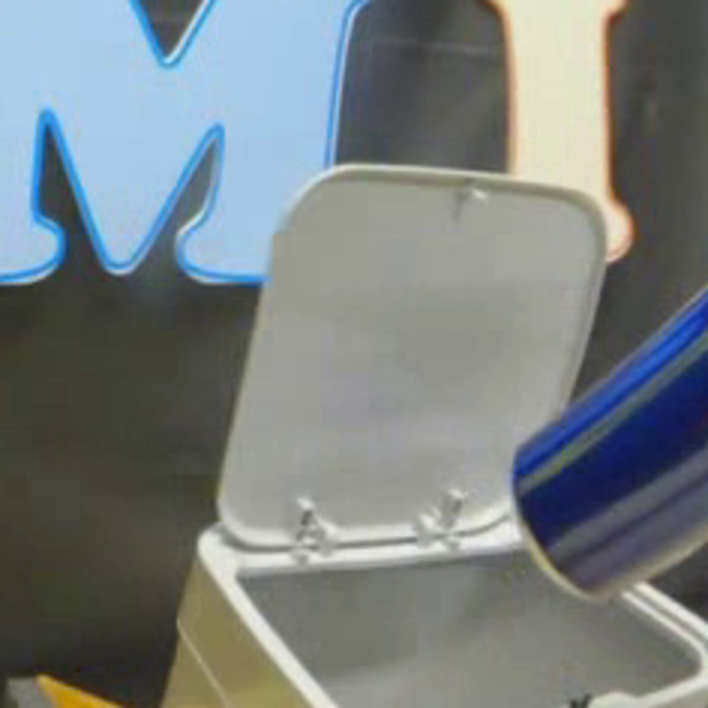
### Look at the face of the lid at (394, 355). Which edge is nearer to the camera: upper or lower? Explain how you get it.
Normal (right, down, forward): [0.52, 0.29, -0.80]
Result: the upper edge

